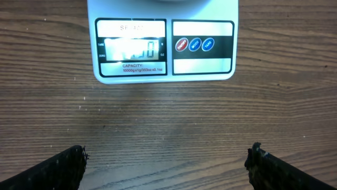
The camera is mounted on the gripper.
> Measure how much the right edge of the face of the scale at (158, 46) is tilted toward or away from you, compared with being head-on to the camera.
6 degrees away.
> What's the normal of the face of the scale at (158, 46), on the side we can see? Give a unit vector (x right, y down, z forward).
[0.16, 0.18, -0.97]
